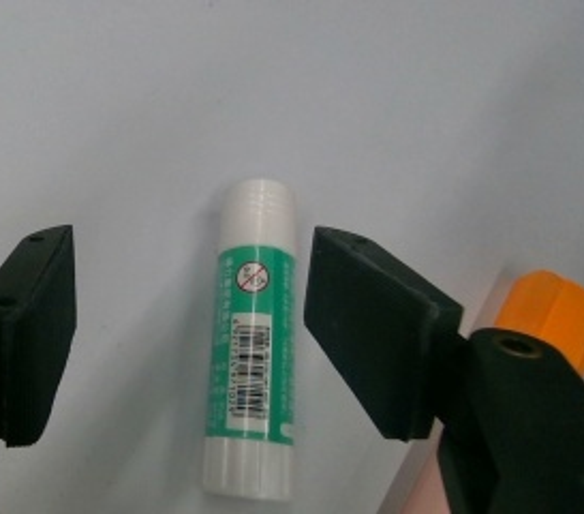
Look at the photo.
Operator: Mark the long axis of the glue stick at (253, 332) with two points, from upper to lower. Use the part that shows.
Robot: (259, 180) and (246, 497)
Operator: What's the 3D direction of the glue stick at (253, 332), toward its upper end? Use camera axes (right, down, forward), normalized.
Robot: [0.00, -0.91, 0.42]
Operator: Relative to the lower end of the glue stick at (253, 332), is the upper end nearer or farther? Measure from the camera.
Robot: Farther
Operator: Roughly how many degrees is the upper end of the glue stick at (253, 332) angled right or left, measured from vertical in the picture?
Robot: Right by 2°
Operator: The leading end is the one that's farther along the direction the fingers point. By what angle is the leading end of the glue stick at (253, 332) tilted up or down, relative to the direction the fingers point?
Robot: Up by 48°
